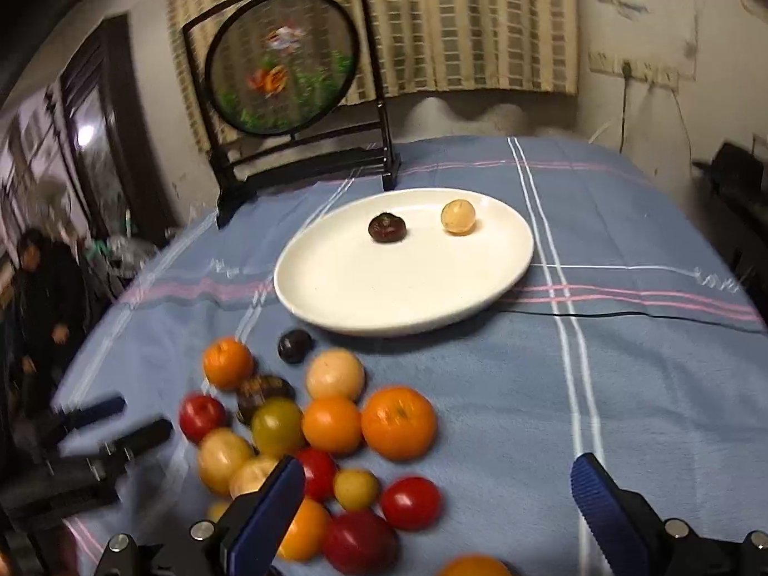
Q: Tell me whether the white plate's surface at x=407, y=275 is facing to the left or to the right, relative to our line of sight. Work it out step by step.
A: Normal (right, down, forward): (-0.21, -0.77, -0.60)
Result: To the left
